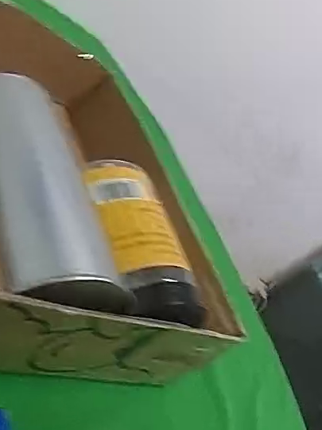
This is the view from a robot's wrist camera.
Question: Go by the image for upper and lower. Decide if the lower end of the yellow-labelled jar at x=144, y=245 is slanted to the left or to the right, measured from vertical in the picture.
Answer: To the right.

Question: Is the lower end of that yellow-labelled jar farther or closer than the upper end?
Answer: Closer.

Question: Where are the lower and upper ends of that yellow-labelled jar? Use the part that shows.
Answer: x=180, y=337 and x=105, y=154

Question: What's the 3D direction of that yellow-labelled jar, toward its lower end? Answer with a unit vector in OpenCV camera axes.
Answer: (0.36, 0.82, -0.43)

